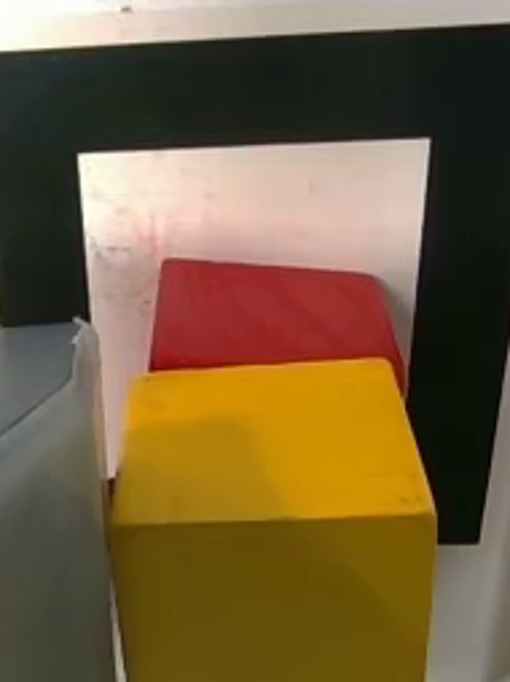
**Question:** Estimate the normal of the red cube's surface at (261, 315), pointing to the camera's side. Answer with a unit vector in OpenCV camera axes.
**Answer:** (0.10, -0.85, -0.52)

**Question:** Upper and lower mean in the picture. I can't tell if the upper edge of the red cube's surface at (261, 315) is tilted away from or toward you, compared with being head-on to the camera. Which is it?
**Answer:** away

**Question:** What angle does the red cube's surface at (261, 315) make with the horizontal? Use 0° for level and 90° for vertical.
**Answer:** 85 deg

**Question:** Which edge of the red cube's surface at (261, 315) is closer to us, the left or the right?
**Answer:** left

